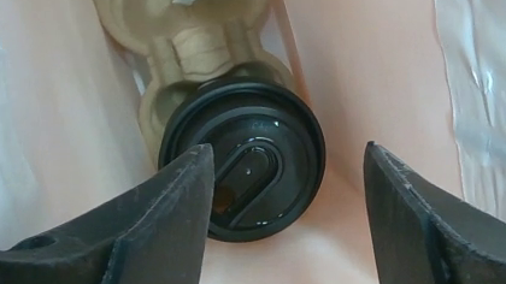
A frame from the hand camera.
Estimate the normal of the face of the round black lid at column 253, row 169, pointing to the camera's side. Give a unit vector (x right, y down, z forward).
(0.23, 0.28, -0.93)
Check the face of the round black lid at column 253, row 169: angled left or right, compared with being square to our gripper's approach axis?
right
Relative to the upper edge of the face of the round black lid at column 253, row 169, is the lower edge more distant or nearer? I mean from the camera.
more distant
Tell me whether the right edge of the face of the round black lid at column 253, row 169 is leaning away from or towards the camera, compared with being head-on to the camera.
away
